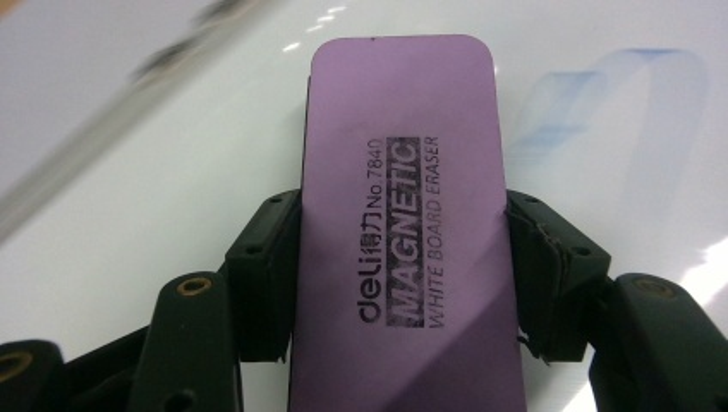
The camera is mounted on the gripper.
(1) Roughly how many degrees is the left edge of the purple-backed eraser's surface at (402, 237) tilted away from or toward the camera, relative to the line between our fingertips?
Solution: 3° away
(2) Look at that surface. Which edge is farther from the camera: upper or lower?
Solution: upper
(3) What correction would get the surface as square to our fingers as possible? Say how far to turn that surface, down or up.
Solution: turn it 33° down
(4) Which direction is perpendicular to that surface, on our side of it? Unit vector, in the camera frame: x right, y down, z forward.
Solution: x=-0.05, y=-0.27, z=-0.96
